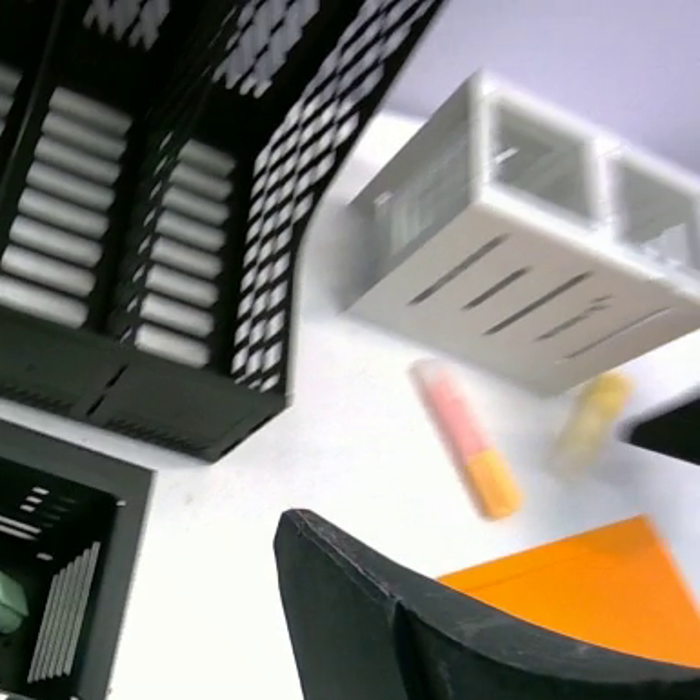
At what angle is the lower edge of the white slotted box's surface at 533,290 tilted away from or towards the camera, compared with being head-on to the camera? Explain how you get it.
Normal (right, down, forward): x=0.00, y=0.81, z=-0.58
Result: Away by 51 degrees
